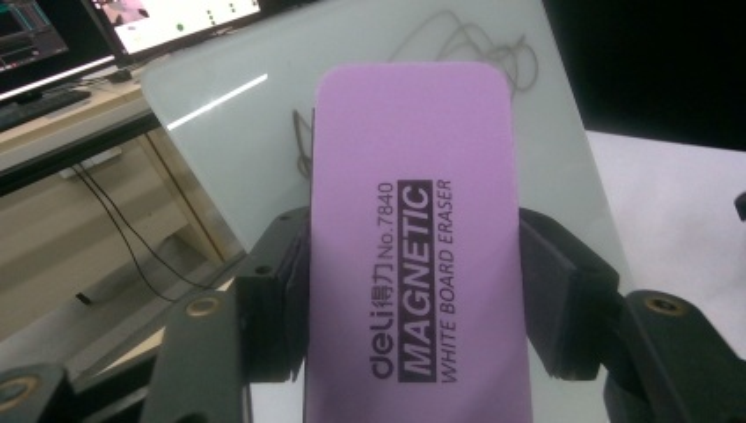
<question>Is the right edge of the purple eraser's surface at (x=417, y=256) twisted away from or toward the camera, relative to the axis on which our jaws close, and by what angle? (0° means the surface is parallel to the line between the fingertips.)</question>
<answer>0°</answer>
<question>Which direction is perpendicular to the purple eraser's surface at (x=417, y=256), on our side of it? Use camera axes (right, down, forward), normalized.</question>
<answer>x=-0.01, y=-0.14, z=-0.99</answer>
